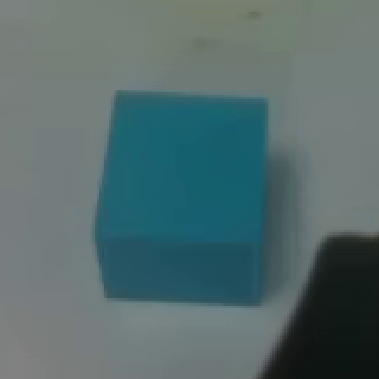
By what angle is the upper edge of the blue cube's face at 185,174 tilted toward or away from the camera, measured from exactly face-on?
29 degrees away
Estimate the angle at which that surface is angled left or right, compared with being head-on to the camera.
2 degrees left
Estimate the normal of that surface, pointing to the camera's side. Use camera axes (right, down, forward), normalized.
(-0.02, -0.47, -0.88)
